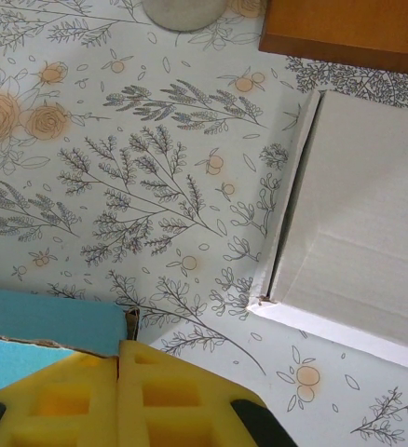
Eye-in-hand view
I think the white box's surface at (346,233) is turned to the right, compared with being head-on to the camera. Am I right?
yes

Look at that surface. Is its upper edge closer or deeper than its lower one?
deeper

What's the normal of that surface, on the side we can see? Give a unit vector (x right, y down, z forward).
[0.15, -0.19, -0.97]

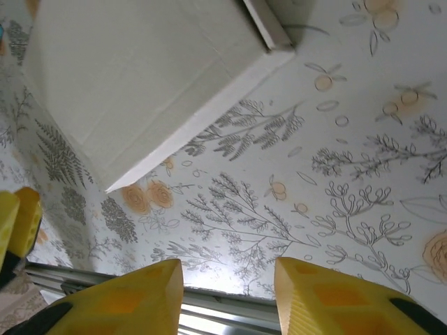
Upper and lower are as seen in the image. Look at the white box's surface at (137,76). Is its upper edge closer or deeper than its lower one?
closer

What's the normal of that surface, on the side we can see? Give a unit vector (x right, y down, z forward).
[-0.50, 0.37, -0.78]

